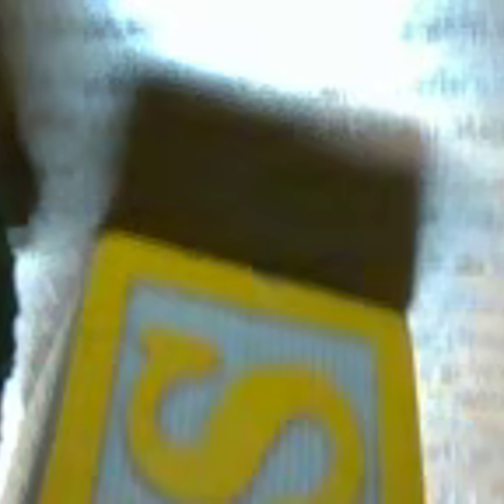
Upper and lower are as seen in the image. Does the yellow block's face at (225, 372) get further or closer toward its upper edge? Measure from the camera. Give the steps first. Normal (right, down, forward): x=0.28, y=-0.55, z=-0.79
Result: Further
